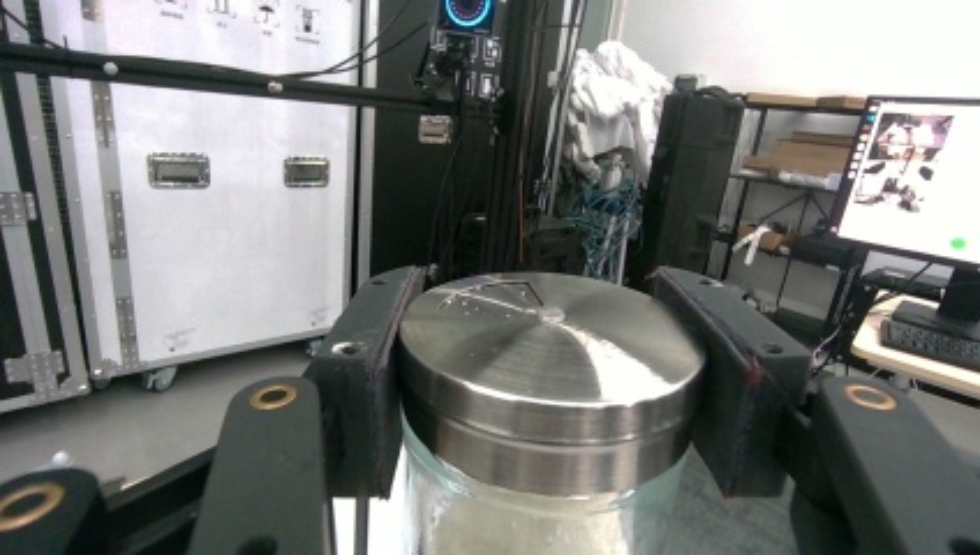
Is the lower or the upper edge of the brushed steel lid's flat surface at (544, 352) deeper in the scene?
Upper.
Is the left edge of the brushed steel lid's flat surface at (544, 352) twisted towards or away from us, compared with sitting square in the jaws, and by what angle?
Towards by 2°.
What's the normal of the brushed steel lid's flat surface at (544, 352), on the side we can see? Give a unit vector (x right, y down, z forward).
x=0.04, y=-0.92, z=-0.38
